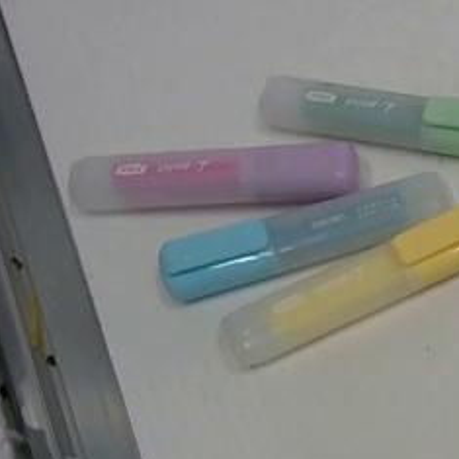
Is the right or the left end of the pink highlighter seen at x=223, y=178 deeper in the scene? the left end
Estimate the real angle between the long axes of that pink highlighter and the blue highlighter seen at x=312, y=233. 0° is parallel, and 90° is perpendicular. 20 degrees
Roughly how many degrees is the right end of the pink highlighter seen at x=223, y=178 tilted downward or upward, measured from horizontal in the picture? upward by 4 degrees
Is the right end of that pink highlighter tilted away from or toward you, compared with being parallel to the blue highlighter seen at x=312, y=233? toward me
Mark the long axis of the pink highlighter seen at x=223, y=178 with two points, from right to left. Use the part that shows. x=359, y=168 and x=67, y=189
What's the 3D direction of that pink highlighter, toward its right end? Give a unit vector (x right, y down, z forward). x=0.90, y=-0.13, z=-0.42
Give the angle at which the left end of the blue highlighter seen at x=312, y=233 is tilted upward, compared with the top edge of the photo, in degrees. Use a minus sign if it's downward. -18
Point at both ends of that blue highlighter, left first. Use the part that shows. x=164, y=280 and x=450, y=190
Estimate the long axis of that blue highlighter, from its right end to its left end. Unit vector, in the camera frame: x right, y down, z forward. x=-0.92, y=0.35, z=0.16
